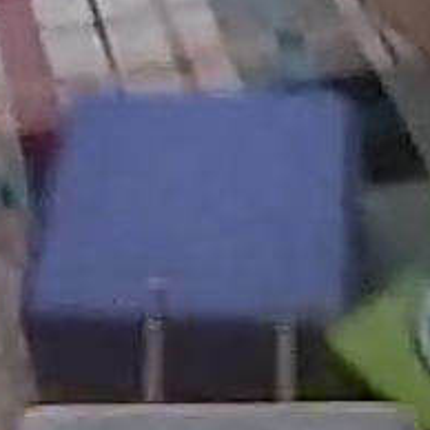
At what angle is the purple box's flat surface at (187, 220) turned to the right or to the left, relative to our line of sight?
Left by 6°
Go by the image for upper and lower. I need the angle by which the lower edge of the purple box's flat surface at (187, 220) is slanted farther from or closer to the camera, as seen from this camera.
Closer by 43°
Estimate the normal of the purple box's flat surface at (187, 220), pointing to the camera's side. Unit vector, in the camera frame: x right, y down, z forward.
x=-0.06, y=-0.68, z=-0.73
